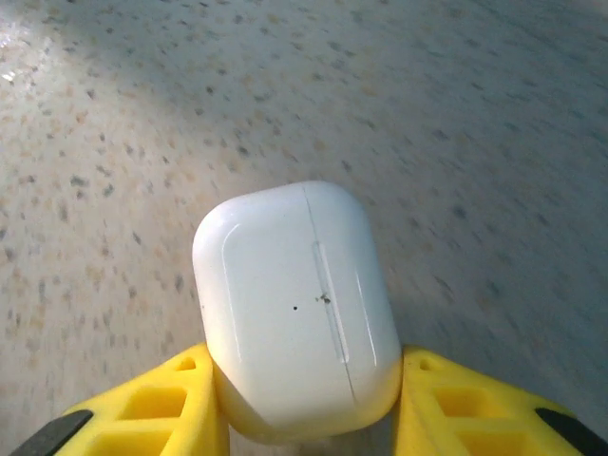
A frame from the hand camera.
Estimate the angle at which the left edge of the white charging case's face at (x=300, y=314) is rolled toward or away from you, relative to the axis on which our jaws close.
away by 1 degree

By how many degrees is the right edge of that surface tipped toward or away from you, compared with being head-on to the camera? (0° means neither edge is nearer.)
toward by 3 degrees

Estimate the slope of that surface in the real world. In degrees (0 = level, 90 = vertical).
6 degrees

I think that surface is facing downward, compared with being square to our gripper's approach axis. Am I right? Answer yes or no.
no

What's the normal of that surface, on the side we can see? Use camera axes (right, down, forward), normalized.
x=-0.04, y=-0.18, z=-0.98

